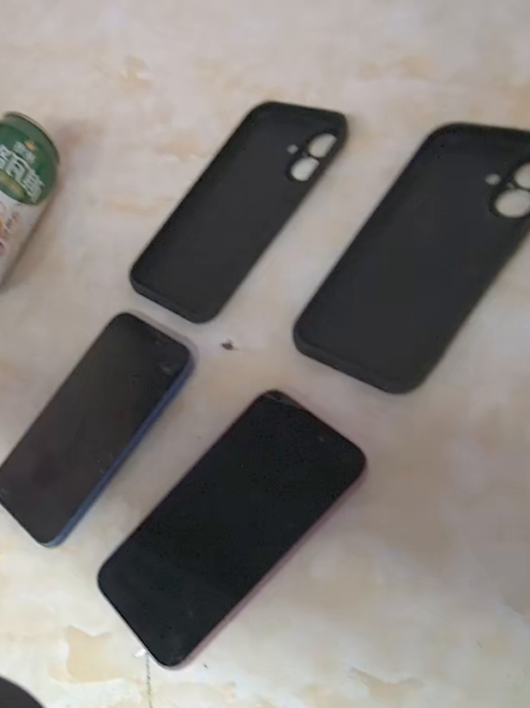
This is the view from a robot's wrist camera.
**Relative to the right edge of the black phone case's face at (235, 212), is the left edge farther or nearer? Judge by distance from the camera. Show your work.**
Normal (right, down, forward): [-0.14, -0.51, -0.85]
Result: Farther.

